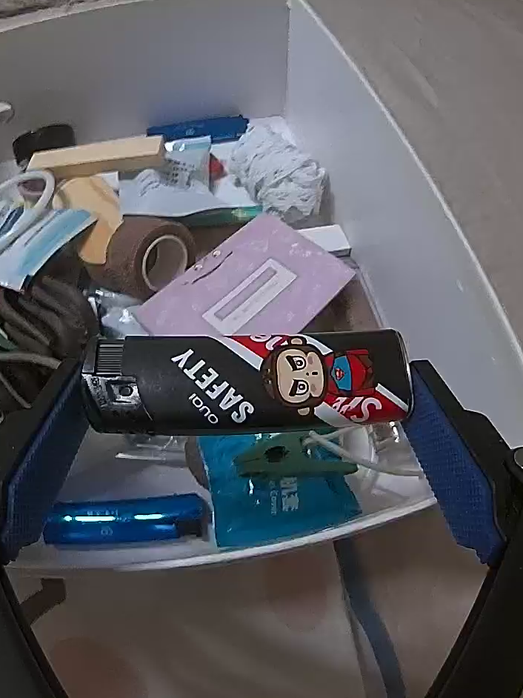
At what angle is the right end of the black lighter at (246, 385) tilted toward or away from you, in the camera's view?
0°

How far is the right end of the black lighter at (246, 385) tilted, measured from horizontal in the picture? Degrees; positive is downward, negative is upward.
-4

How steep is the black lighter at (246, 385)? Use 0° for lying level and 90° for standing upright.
1°

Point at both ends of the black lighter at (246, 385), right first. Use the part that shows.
(410, 369) and (82, 389)

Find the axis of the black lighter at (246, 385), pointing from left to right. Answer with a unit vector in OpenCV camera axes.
(1.00, -0.07, 0.04)

